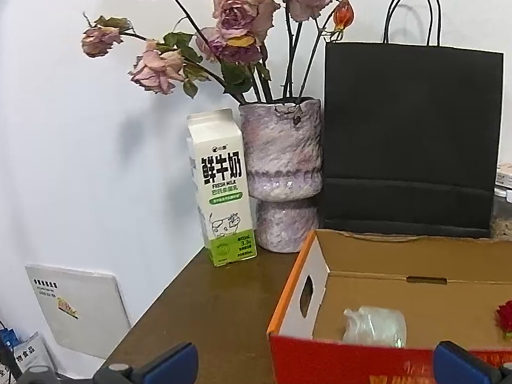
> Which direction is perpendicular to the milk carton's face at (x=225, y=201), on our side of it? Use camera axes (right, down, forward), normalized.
(0.31, 0.24, -0.92)
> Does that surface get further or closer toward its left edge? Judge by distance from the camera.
closer
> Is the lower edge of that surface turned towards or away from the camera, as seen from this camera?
away
